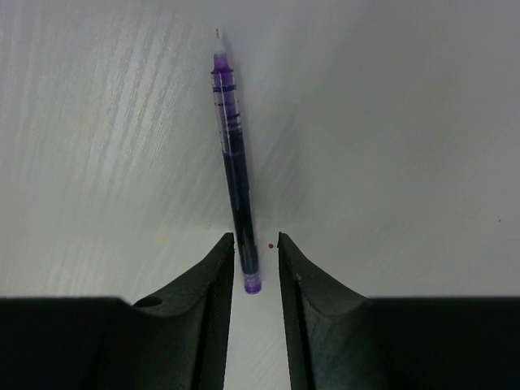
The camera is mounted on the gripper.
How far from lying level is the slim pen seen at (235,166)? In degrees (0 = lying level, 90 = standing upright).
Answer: 2°
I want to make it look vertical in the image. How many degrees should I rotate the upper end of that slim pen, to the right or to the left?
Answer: turn it 8° right
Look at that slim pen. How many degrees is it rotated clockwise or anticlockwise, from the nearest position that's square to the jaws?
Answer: 6° anticlockwise
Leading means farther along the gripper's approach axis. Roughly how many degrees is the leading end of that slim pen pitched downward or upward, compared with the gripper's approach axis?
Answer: 64° up
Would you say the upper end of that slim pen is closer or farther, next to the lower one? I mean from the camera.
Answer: closer
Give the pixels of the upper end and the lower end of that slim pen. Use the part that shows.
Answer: (216,29) and (253,293)
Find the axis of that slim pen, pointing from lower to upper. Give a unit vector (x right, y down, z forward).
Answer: [-0.10, -0.91, -0.39]
